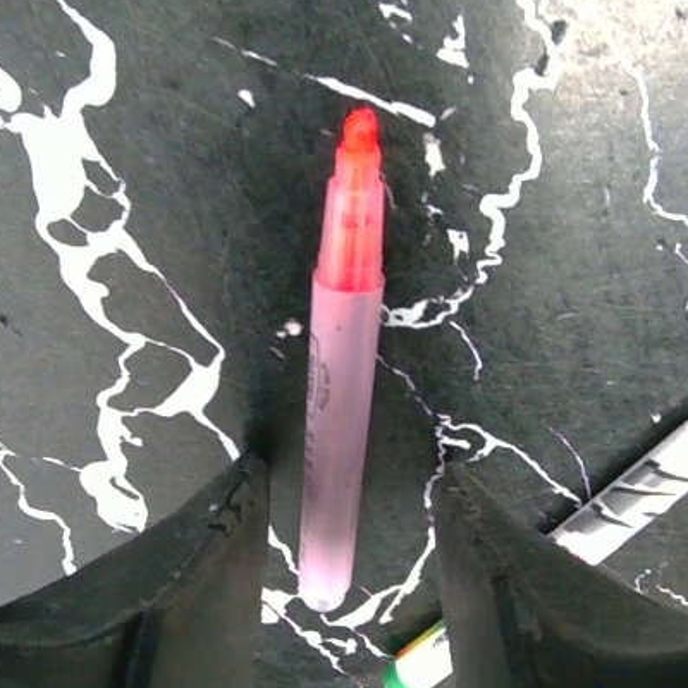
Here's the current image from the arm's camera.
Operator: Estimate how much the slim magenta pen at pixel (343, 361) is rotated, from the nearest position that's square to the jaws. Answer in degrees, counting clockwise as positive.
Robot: 5
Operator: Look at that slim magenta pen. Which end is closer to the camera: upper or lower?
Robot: The upper end.
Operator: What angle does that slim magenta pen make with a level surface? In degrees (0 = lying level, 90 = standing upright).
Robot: 1 degree.
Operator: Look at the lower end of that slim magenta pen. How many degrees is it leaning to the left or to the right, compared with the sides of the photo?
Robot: 5 degrees to the left.
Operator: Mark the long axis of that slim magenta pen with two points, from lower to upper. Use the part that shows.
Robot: (321, 611) and (365, 108)
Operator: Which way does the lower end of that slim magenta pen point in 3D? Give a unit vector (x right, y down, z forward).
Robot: [-0.07, 0.83, 0.56]
